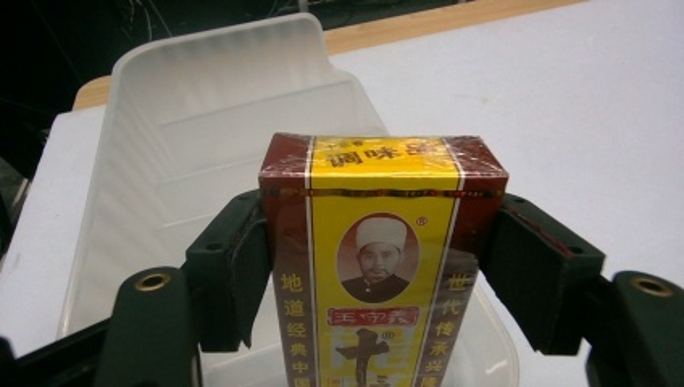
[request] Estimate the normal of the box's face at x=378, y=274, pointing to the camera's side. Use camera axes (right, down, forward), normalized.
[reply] (0.01, 0.48, -0.88)
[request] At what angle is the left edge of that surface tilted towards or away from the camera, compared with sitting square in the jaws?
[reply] Towards the camera by 1°.
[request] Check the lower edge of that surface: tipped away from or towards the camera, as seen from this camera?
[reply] Away from the camera.
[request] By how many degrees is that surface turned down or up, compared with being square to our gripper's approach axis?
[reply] Down by 11°.
